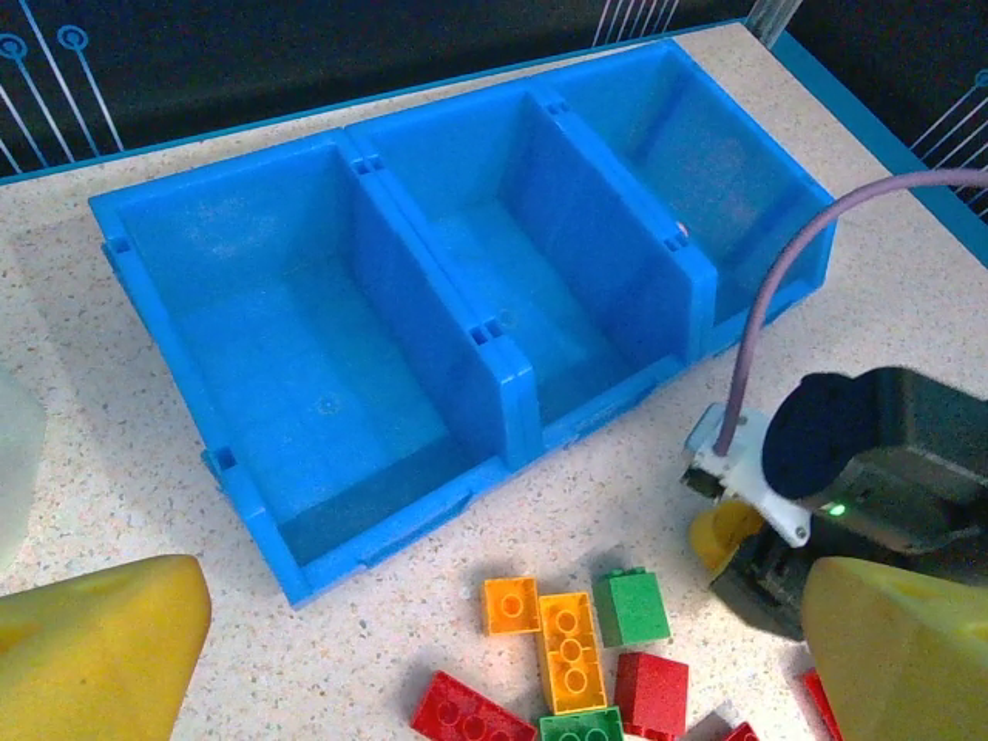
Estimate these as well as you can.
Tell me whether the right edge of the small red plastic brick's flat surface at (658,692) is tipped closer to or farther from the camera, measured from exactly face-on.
farther from the camera

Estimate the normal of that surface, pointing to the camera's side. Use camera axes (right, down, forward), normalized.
x=0.18, y=-0.44, z=-0.88

